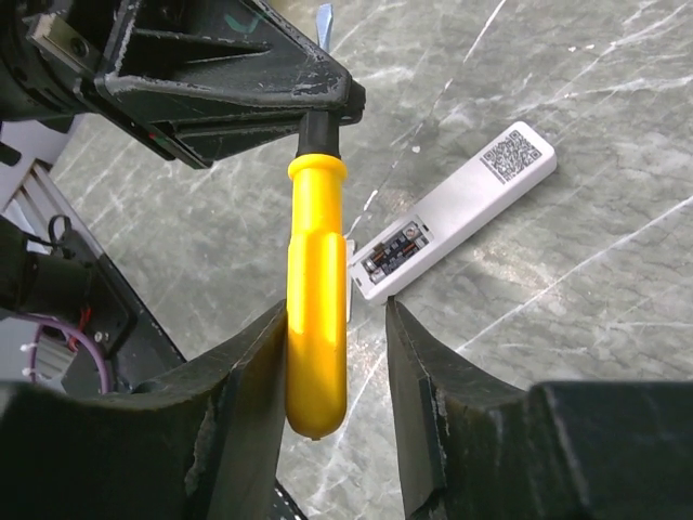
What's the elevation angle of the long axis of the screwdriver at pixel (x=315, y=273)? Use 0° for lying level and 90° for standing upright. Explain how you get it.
Ends: lower (x=312, y=439); upper (x=318, y=111)
Axis, upper to lower (right, down, forward): [0.00, 0.96, -0.27]
Up: [-0.49, -0.27, -0.83]
Result: 2 degrees
